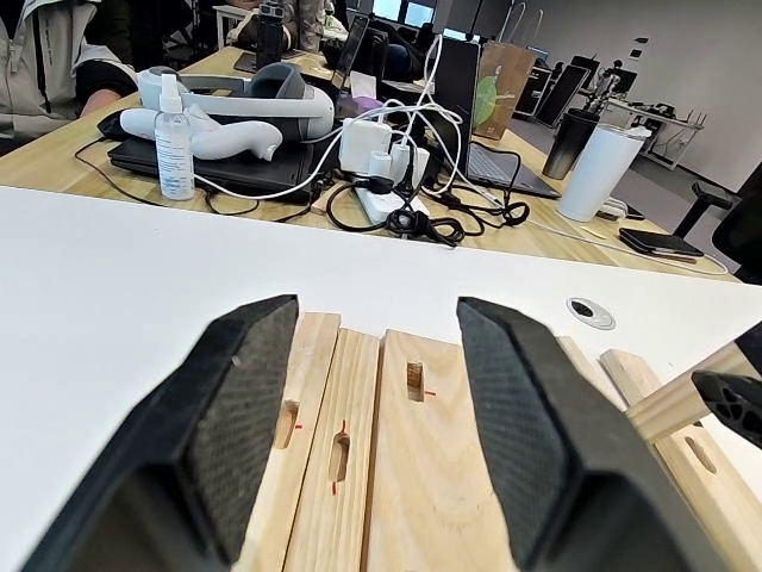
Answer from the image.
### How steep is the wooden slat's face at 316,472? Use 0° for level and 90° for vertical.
3°.

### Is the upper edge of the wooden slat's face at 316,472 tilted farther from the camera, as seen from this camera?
Yes.

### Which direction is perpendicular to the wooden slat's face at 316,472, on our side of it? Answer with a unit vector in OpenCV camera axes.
(0.18, -0.79, -0.58)

